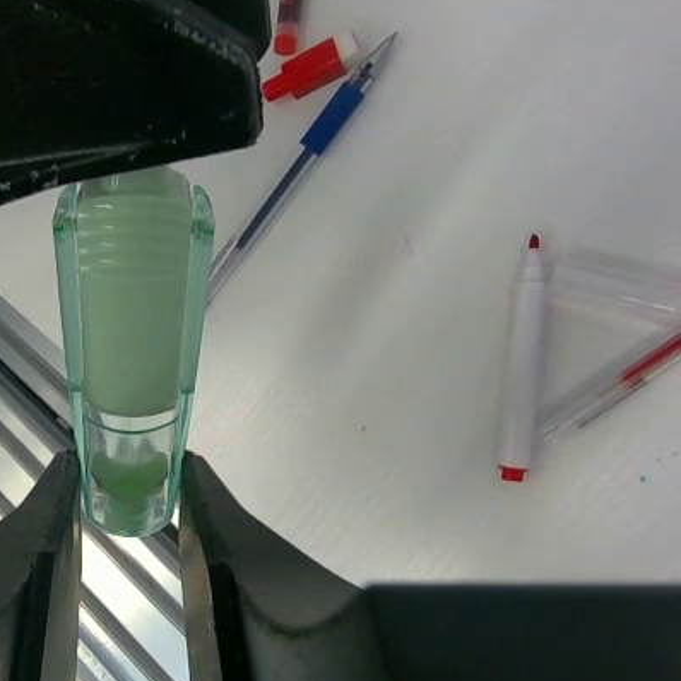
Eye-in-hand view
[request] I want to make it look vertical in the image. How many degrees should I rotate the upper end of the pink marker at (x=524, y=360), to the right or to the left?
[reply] Turn it 5° to the left.
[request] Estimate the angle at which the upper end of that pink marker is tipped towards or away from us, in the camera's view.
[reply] 5° away from us.
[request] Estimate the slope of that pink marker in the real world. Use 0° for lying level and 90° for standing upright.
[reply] 1°.
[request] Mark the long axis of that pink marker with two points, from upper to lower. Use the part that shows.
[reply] (x=535, y=235) and (x=513, y=482)
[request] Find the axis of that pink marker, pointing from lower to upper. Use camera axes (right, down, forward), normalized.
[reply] x=0.08, y=-0.99, z=0.10
